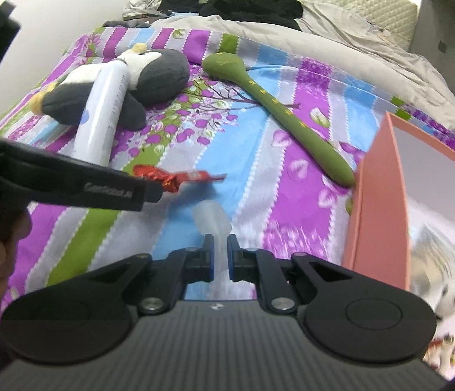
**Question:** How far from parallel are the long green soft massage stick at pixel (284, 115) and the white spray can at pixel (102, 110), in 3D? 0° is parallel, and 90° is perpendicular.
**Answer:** 33°

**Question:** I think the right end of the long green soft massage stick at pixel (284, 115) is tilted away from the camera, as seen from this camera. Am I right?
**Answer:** Nope

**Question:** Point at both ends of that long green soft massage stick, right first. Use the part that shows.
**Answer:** (351, 187) and (209, 52)

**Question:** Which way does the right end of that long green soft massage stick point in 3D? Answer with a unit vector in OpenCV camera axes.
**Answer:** x=0.45, y=0.76, z=-0.47

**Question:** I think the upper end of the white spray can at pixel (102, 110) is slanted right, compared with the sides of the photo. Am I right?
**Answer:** Yep

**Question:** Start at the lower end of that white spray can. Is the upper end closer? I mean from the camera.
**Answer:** Nope

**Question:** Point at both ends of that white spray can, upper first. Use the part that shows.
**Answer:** (120, 59) and (88, 163)

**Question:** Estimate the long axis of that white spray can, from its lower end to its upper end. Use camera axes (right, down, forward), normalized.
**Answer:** x=0.02, y=-0.97, z=0.22

